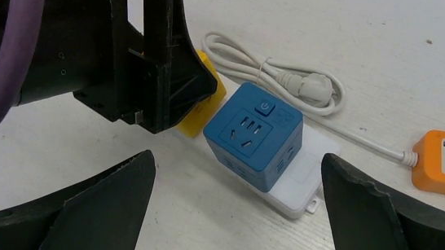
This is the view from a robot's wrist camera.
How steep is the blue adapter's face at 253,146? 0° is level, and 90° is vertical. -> 2 degrees
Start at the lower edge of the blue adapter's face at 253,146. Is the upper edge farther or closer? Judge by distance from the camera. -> farther
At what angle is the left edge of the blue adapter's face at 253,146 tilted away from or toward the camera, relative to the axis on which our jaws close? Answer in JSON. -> {"direction": "away", "degrees": 8}
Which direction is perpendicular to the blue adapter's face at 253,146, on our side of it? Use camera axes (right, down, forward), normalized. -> x=-0.21, y=-0.42, z=-0.88
